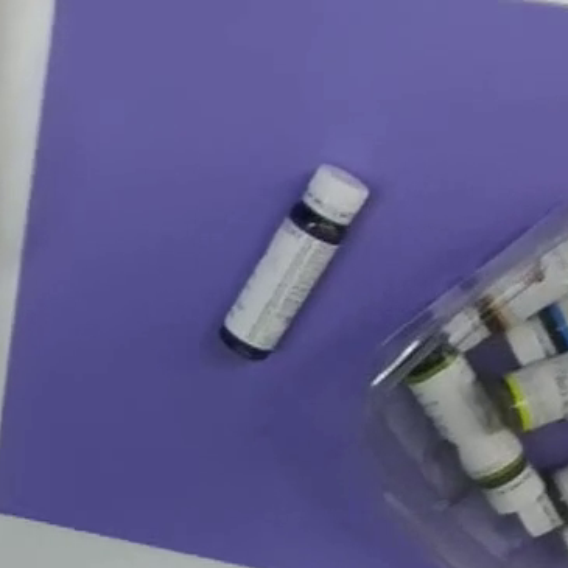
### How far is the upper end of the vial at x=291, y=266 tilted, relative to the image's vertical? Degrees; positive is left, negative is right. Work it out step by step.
Ends: upper x=347, y=172; lower x=239, y=354
Result: -31

